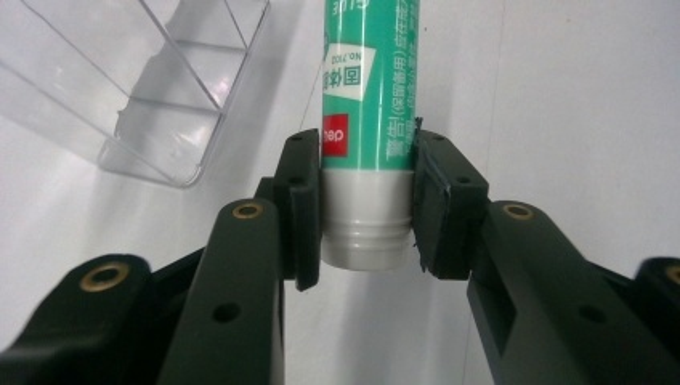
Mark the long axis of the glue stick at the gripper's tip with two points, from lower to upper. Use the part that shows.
(364, 269) and (370, 0)
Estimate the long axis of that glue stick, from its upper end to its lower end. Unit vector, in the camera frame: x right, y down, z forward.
x=-0.01, y=0.99, z=0.11
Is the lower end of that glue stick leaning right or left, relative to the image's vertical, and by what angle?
1° left.
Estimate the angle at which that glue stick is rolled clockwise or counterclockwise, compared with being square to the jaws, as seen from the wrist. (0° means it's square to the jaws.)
1° clockwise.
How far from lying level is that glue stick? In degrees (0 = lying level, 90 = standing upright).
26°.
